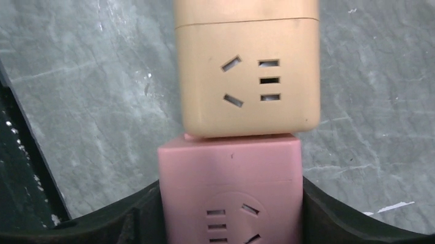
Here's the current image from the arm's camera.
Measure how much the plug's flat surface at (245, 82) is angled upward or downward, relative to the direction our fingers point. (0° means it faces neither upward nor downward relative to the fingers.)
up by 41 deg

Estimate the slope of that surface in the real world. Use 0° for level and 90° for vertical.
1 deg

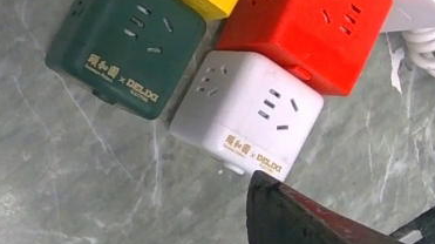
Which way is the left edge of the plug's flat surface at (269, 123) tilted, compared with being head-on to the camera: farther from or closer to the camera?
closer

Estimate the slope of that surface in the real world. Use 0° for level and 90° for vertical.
3 deg

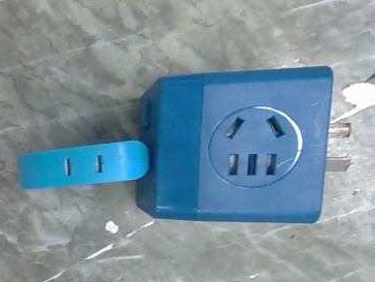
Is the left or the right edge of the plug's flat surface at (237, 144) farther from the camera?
right

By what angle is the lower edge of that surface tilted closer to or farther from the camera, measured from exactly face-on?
closer by 2 deg

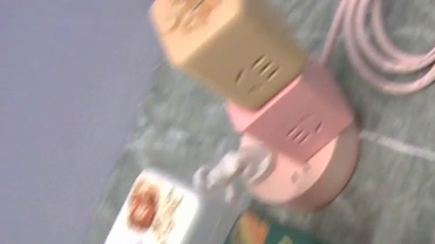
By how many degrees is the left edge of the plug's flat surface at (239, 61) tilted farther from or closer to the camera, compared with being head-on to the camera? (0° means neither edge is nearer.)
closer by 16 deg

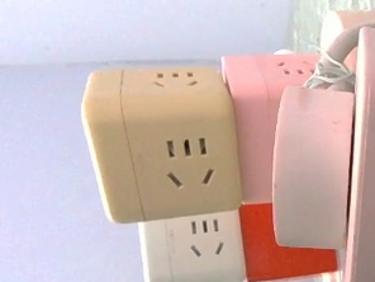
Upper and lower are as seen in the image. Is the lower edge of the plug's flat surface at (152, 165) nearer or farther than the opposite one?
farther

